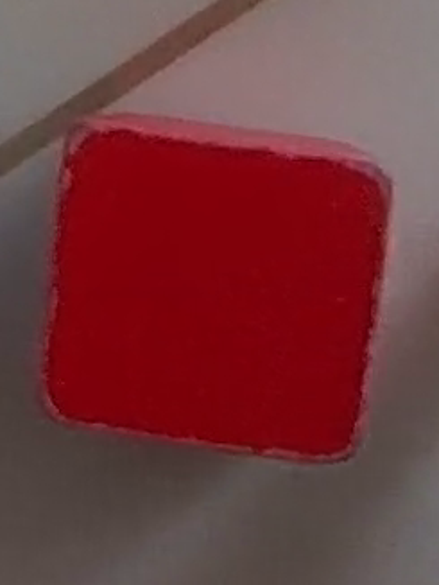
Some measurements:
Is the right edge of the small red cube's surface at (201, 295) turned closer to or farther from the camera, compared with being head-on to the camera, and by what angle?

closer to the camera by 3°

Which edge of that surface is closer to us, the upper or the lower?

the upper edge

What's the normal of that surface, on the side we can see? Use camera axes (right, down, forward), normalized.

x=-0.04, y=0.20, z=-0.98

